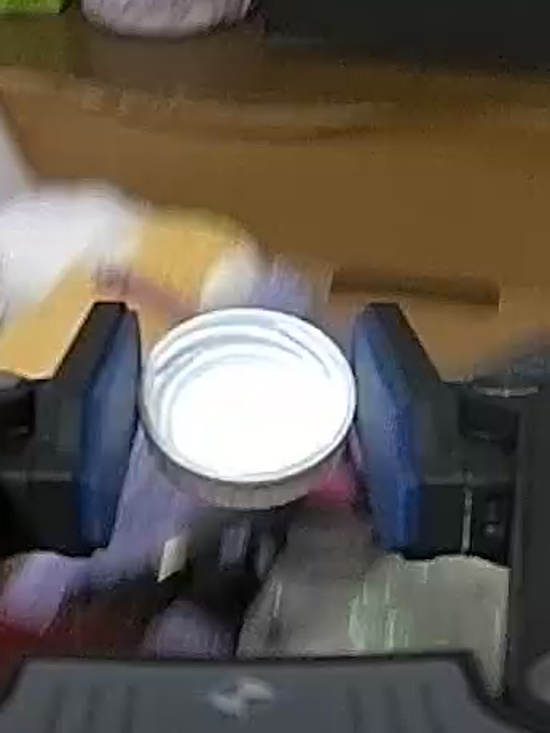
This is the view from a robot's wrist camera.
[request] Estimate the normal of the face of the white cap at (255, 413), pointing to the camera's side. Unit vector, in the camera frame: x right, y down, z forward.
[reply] (-0.01, -0.49, -0.87)
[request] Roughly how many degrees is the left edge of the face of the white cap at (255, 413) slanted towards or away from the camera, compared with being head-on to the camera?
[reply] Away by 2°
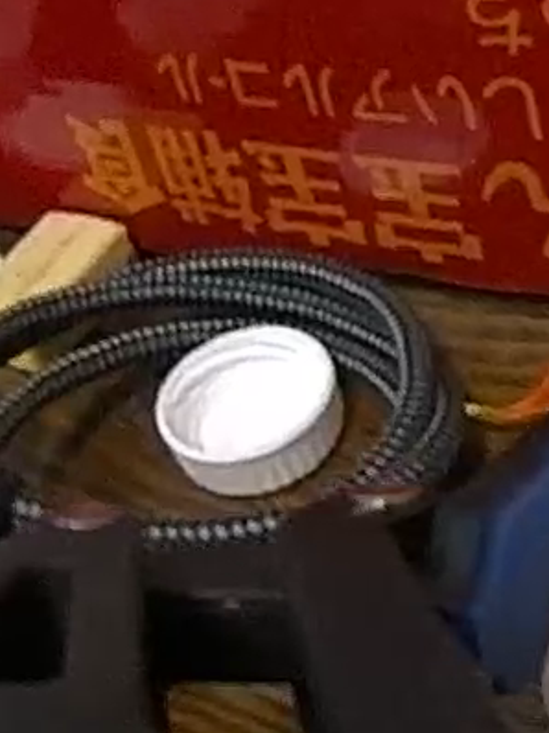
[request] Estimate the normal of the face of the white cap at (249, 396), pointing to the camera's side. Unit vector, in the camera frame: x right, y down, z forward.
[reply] (-0.33, -0.70, -0.63)
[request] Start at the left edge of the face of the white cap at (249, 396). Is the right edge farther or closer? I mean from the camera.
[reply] Closer
